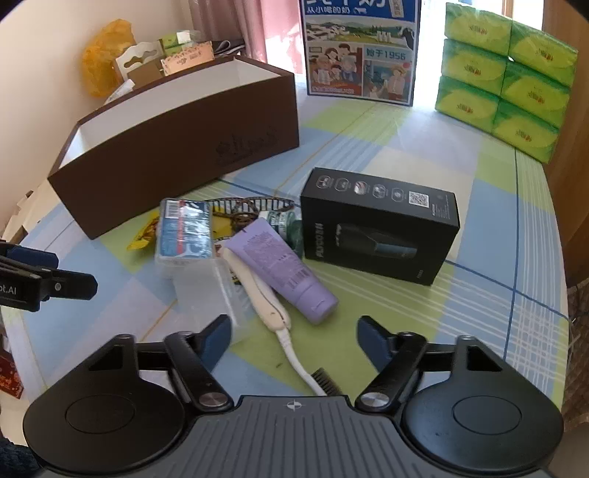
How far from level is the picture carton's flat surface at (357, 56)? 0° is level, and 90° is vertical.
90°.

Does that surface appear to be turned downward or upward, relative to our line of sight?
Down.

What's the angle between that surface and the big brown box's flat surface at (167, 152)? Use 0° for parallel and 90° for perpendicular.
46°.

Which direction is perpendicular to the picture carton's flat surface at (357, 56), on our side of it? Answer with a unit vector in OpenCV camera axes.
x=-0.29, y=0.75, z=-0.59

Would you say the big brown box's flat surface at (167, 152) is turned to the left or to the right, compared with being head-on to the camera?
Right.

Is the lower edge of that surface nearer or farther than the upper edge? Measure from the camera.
Farther.

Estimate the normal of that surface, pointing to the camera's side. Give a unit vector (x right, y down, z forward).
x=0.48, y=0.65, z=-0.59

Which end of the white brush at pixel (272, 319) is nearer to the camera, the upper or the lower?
Lower.

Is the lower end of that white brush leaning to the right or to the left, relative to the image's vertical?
Right.

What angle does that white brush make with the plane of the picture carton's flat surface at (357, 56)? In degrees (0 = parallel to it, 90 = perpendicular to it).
43°.

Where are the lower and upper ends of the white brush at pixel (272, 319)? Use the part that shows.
(321, 397) and (226, 239)

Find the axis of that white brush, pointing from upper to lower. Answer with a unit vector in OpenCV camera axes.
x=0.51, y=0.66, z=-0.55

